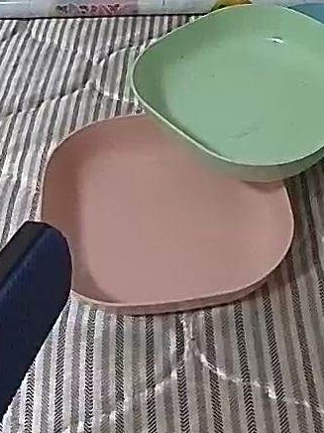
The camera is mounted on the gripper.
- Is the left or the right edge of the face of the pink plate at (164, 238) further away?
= left
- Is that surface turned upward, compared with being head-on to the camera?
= yes
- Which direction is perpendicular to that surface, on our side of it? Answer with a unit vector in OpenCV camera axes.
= (-0.14, -0.58, -0.80)
